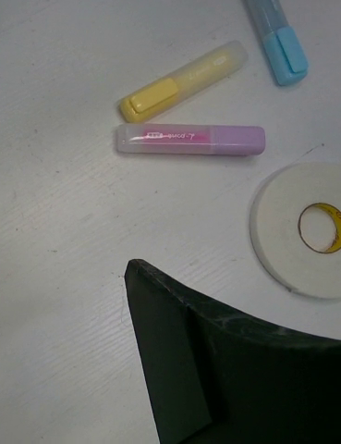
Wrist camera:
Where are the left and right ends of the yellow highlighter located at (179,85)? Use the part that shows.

(123,115) and (245,50)

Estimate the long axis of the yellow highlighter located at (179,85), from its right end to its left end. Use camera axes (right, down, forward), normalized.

x=-0.76, y=0.48, z=-0.44

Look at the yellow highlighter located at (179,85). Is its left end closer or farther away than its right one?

Closer.

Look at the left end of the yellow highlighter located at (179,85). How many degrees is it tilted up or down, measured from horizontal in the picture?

28 degrees down.

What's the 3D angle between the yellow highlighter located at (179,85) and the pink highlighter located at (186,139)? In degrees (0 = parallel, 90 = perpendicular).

32 degrees.

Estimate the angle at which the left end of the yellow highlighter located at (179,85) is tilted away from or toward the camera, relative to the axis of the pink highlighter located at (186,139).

18 degrees toward the camera.

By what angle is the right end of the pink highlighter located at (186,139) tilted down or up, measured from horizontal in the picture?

1 degree down.

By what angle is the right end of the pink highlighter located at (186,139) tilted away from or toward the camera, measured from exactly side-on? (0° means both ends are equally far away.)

21 degrees away from the camera.

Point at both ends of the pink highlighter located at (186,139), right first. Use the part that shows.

(265,141) and (116,138)

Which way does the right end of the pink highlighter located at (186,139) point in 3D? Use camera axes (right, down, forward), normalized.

x=0.95, y=0.02, z=0.32

